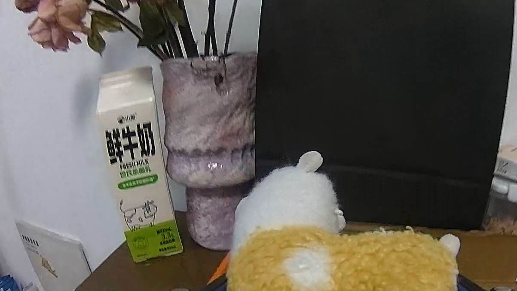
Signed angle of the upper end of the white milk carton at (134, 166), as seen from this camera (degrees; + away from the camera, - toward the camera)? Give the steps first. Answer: Ends: upper (121, 70); lower (159, 259)
Axis, lower to upper (right, down, forward): x=-0.09, y=-0.97, z=-0.25
Result: -15
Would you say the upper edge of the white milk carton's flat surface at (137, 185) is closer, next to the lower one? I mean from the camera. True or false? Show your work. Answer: Normal (right, down, forward): x=0.30, y=0.23, z=-0.93
Result: True
